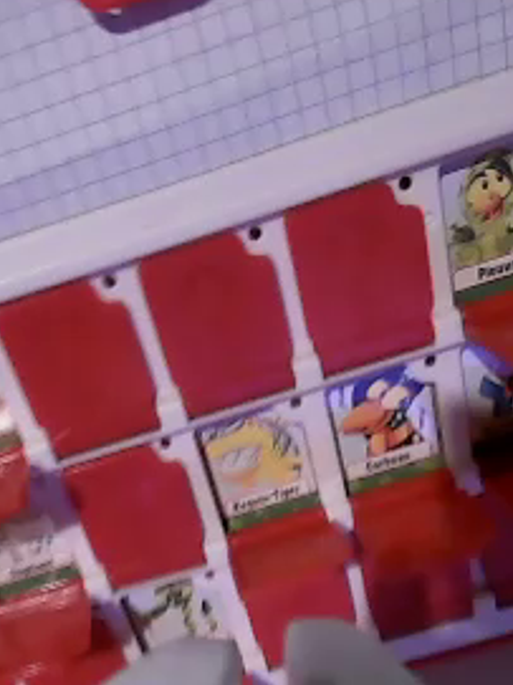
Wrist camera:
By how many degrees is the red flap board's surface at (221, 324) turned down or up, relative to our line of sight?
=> down by 17 deg
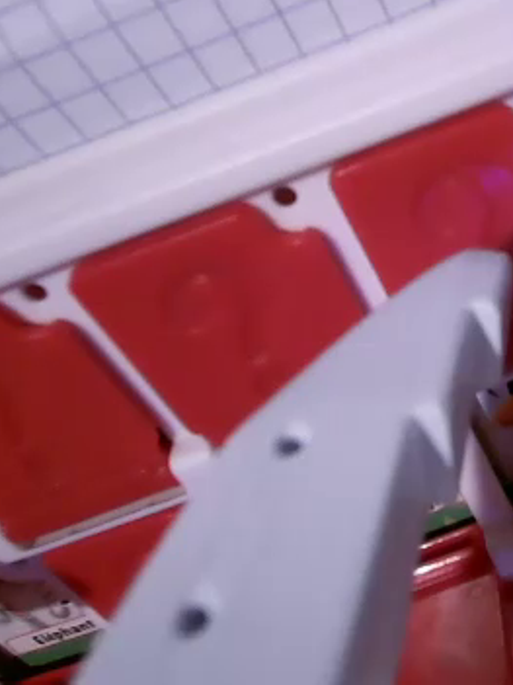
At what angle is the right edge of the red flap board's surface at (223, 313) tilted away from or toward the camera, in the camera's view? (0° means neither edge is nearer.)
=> toward by 8 deg
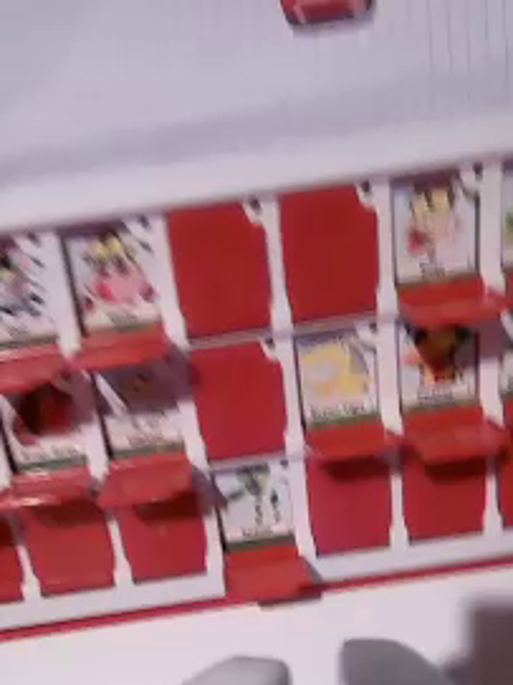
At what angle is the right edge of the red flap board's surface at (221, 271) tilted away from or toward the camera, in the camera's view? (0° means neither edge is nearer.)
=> away by 1 deg
